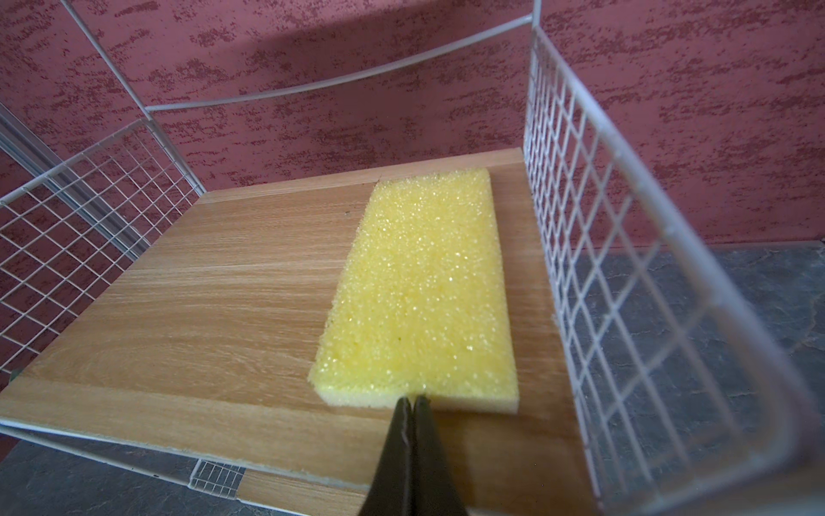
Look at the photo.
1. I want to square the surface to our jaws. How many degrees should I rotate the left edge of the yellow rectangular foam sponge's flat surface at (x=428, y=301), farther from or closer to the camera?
turn it 14° closer to the camera
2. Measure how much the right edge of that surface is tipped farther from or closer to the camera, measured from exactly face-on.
12° closer to the camera
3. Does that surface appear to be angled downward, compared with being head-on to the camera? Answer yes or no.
no
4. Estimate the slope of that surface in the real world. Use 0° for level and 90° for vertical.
2°
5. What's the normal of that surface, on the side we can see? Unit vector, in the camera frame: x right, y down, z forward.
[-0.22, -0.65, -0.72]
